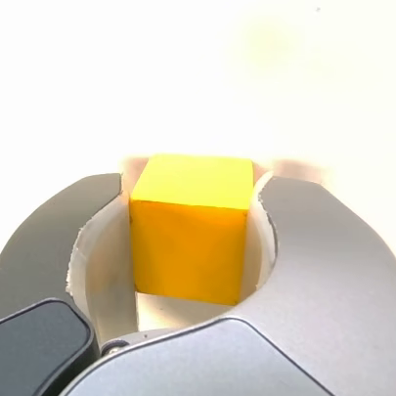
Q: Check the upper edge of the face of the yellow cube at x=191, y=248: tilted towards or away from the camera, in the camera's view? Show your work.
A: Normal (right, down, forward): [-0.08, 0.37, -0.93]
Result: towards
